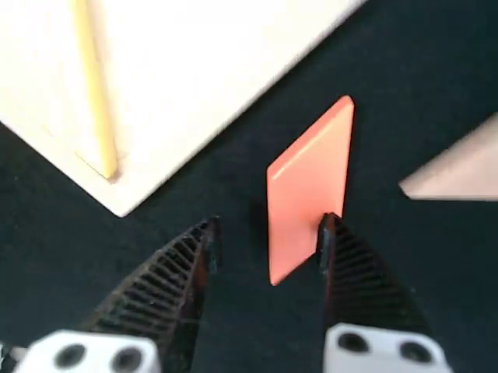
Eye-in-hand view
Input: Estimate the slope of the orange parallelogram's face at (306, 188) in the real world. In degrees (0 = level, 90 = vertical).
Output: 7°
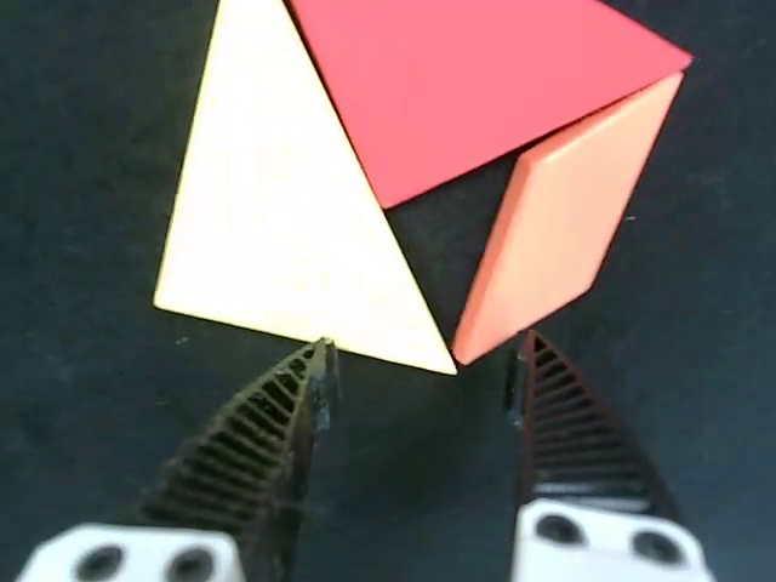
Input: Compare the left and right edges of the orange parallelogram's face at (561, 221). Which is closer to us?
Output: Left
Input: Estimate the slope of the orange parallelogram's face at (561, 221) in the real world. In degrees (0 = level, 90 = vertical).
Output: 5°
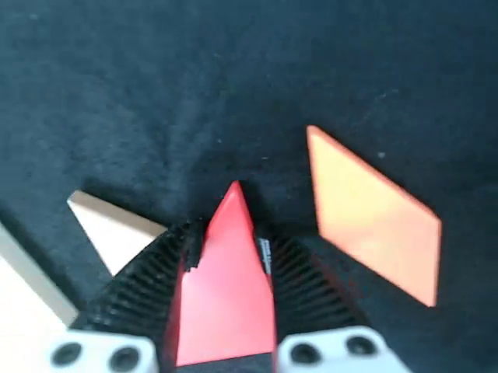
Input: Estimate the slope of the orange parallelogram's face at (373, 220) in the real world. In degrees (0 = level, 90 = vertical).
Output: 2°
